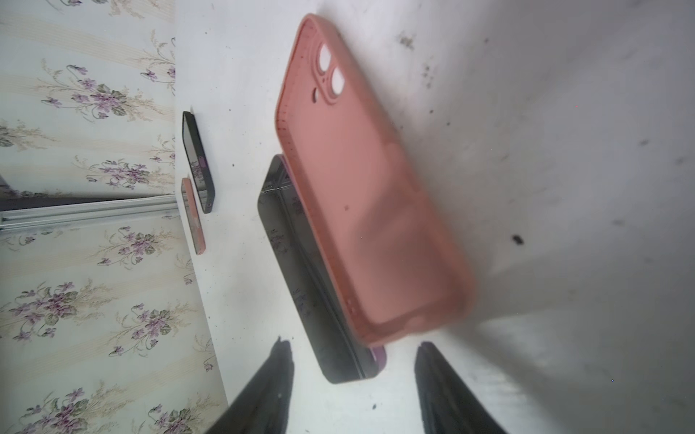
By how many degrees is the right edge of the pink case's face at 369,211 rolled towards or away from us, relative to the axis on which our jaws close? 48 deg towards us
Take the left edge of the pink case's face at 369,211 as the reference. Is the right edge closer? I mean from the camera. yes
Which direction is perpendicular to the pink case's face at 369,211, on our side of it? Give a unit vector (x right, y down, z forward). [-0.75, 0.16, -0.64]
